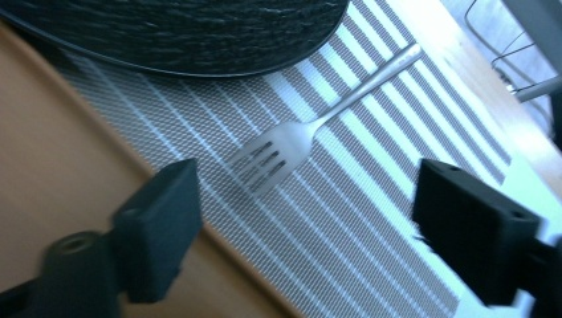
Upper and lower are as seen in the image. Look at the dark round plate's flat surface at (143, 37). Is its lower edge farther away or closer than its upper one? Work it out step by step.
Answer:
Normal (right, down, forward): x=0.37, y=-0.54, z=-0.76
Result: closer
